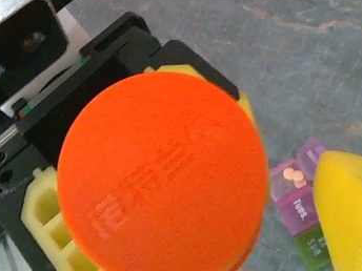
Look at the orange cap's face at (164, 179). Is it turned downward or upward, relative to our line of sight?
Upward
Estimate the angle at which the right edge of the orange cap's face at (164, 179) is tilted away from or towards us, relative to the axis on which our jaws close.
Towards us by 3°
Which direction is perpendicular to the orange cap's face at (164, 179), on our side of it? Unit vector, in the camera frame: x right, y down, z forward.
[0.02, -0.29, -0.96]
